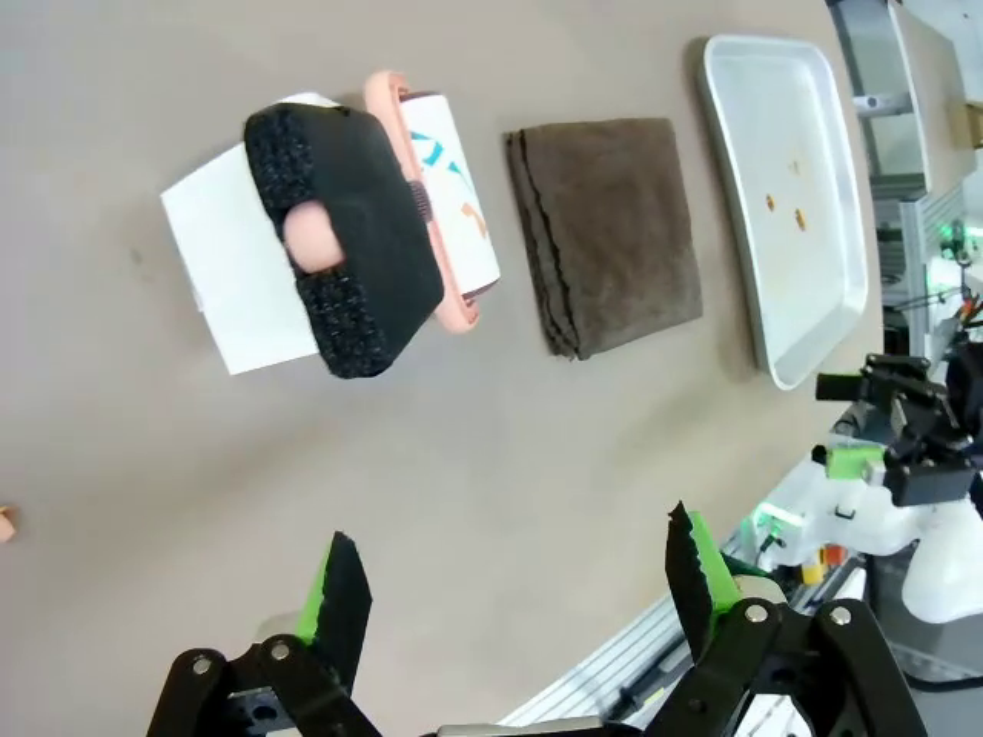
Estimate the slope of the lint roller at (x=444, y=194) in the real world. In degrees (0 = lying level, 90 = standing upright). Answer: 2 degrees
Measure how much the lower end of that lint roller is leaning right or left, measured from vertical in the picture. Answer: 19 degrees right
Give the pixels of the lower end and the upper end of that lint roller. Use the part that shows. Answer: (x=489, y=322) and (x=399, y=65)
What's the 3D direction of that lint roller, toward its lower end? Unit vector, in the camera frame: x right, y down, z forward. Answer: x=0.31, y=0.88, z=0.36
